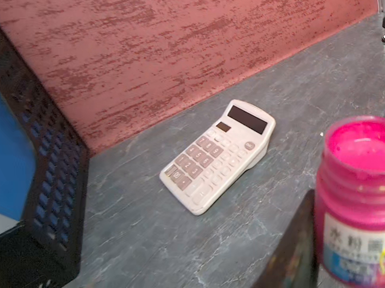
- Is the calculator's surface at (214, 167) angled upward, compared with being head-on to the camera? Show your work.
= Normal (right, down, forward): [-0.52, -0.64, -0.57]
Result: Yes.
